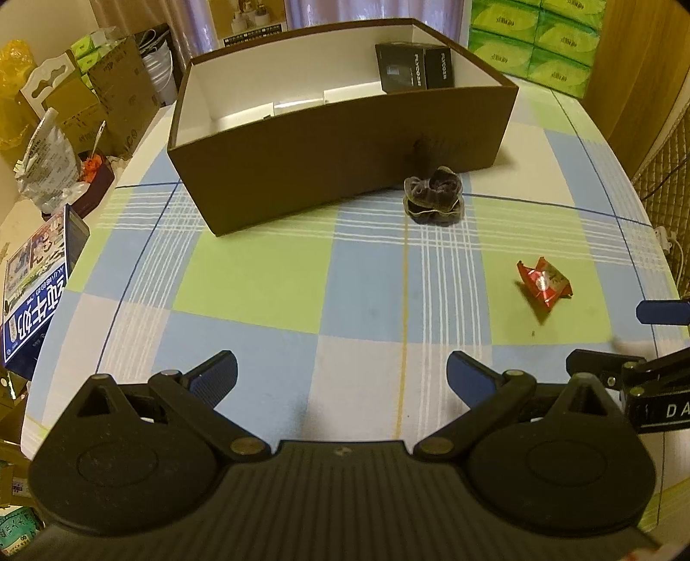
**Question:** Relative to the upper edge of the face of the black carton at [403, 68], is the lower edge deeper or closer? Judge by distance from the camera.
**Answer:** deeper

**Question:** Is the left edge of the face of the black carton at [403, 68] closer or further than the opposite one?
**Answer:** further

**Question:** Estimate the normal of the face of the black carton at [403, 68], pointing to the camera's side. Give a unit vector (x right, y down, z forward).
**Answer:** x=-0.91, y=0.38, z=-0.16

